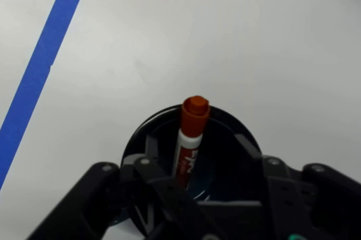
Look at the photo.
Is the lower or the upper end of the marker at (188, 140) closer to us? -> Upper.
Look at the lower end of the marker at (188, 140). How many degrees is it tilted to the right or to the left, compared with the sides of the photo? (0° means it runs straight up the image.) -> Left by 12 deg.
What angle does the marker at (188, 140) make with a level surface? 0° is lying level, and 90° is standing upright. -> 48 deg.
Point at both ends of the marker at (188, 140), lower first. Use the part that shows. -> (179, 186) and (198, 95)
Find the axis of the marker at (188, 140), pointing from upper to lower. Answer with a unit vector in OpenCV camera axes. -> (-0.11, 0.72, 0.69)
